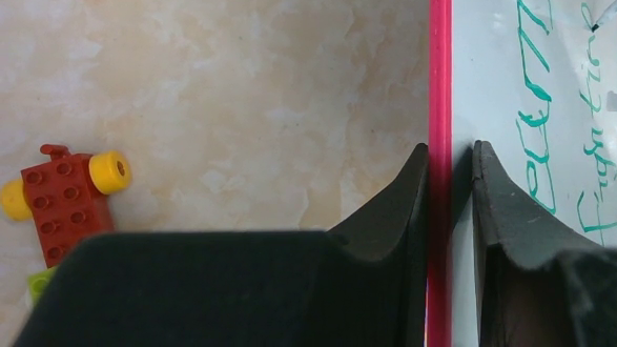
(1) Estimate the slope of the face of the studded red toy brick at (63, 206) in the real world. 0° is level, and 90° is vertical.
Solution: 3°
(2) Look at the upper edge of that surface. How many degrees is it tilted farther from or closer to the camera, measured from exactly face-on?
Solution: 0°
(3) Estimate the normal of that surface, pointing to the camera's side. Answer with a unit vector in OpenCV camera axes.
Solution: x=-0.02, y=-0.04, z=-1.00
